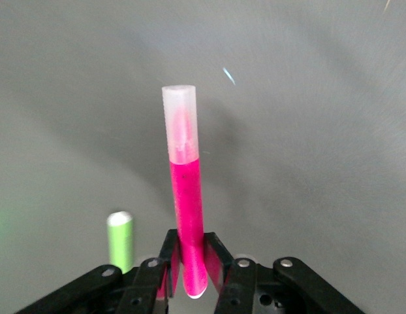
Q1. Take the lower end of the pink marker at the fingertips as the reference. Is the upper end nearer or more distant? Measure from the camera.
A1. nearer

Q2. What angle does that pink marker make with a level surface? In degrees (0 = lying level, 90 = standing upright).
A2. 2°

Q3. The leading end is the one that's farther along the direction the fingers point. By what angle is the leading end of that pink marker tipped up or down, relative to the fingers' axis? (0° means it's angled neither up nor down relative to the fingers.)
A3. 72° down

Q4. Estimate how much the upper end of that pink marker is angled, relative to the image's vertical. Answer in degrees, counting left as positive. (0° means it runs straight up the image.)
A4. 5

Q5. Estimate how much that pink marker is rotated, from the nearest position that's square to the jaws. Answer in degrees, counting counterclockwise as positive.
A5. 1

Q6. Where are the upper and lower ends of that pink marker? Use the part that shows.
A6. (x=177, y=85) and (x=196, y=298)

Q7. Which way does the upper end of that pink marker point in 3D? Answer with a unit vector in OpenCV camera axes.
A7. (-0.05, -0.93, -0.37)

